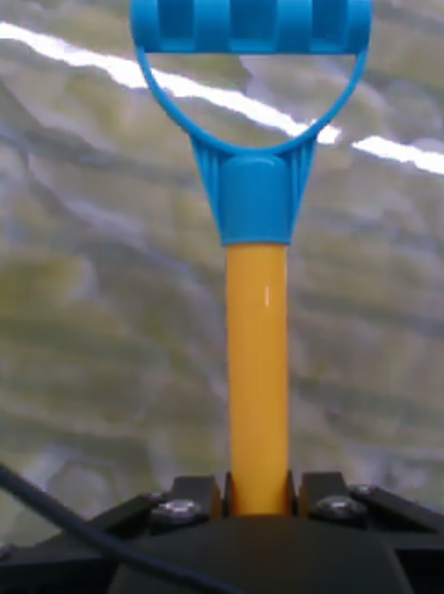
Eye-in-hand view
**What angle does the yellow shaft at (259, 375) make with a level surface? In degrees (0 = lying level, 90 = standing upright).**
13 degrees.

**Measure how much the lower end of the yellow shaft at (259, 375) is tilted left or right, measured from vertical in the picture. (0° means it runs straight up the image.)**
0 degrees.

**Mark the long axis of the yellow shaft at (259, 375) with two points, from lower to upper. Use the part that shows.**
(258, 514) and (259, 244)

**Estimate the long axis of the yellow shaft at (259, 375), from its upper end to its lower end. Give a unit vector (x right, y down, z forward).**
(-0.01, 1.00, -0.05)

